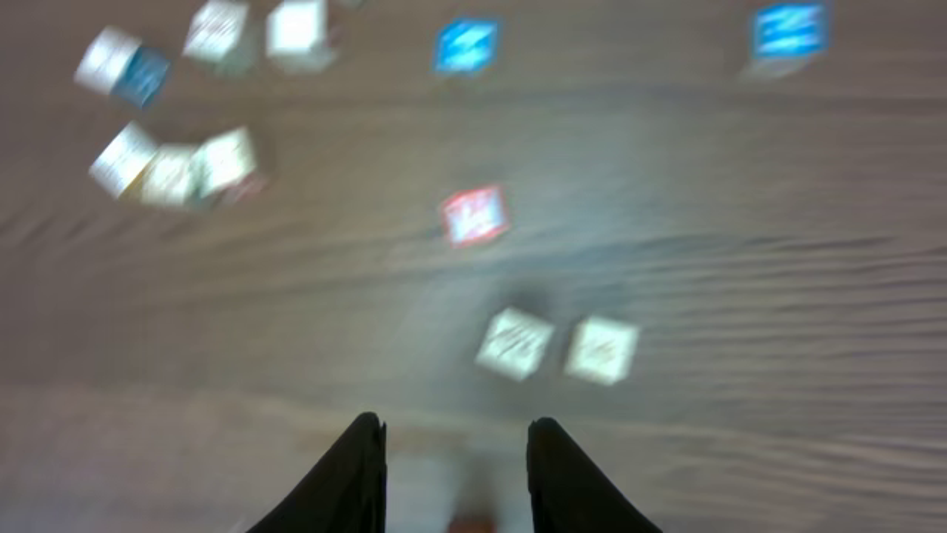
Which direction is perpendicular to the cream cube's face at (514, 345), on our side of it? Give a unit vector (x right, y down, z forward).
(-0.08, -0.08, -0.99)
